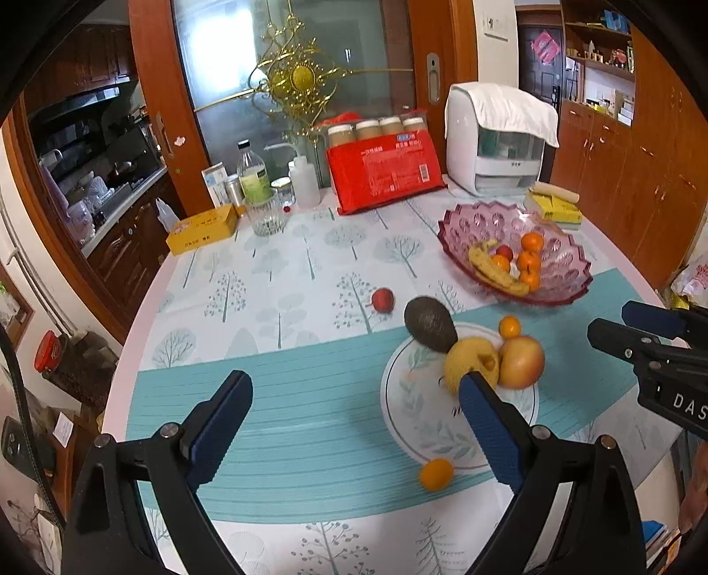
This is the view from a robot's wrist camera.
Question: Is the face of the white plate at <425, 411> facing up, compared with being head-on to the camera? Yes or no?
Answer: yes

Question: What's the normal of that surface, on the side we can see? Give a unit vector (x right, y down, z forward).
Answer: x=-0.10, y=-0.71, z=-0.70

